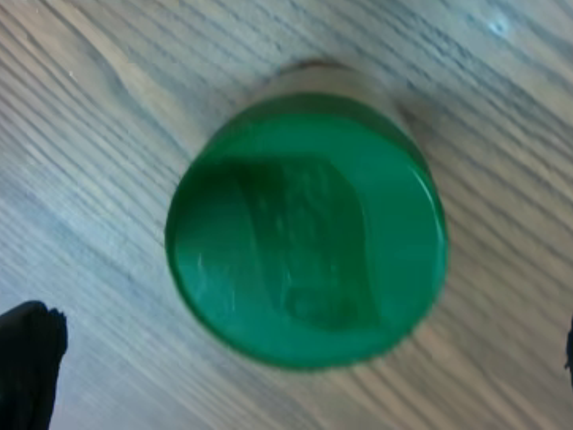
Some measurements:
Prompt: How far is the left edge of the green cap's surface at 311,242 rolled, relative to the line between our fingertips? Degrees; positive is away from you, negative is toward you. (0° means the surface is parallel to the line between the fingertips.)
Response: 1

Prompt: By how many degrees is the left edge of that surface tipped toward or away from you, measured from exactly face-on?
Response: 3 degrees away.

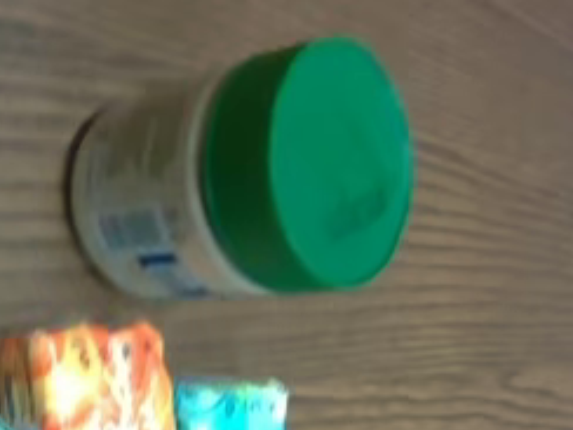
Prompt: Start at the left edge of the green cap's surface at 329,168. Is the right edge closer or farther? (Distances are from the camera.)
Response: Farther.

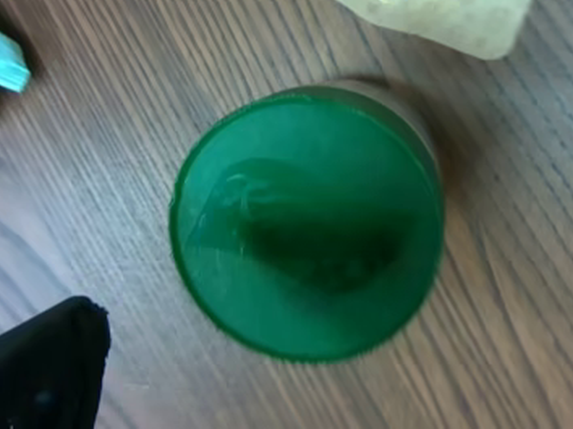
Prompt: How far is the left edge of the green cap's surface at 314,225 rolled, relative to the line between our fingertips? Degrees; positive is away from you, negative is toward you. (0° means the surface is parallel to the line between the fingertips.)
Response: 4

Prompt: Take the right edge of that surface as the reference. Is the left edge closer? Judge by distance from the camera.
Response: Nope.

